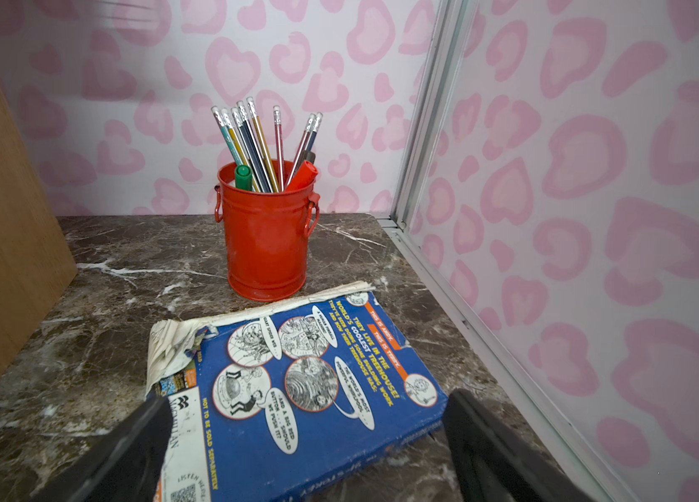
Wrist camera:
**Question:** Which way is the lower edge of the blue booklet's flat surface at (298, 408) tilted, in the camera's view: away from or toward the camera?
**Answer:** toward the camera

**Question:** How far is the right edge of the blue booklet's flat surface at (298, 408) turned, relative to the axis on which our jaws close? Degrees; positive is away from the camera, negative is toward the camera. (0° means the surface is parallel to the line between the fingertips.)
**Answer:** 5

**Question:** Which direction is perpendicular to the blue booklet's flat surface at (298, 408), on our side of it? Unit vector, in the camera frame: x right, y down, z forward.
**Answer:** x=0.19, y=-0.80, z=-0.57

